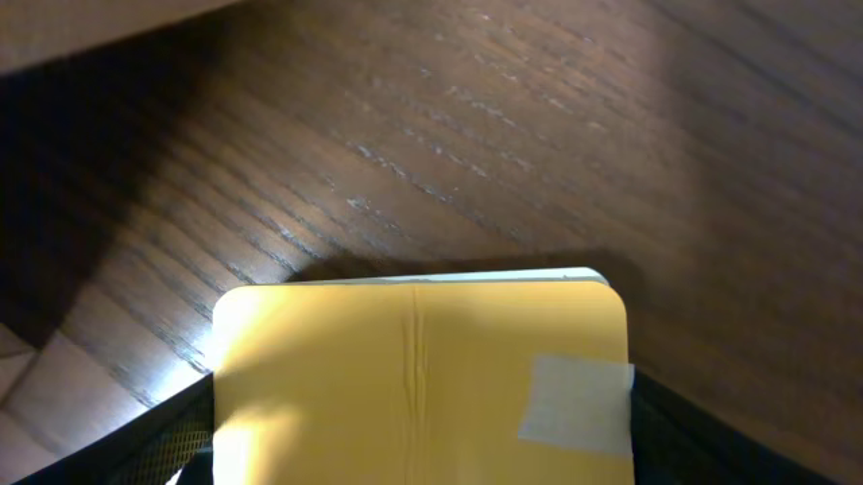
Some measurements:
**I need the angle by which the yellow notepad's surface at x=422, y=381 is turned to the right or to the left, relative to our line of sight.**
2° left

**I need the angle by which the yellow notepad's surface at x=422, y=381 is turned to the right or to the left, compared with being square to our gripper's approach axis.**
2° left

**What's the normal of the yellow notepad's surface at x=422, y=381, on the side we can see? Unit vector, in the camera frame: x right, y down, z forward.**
[-0.02, -0.12, -0.99]

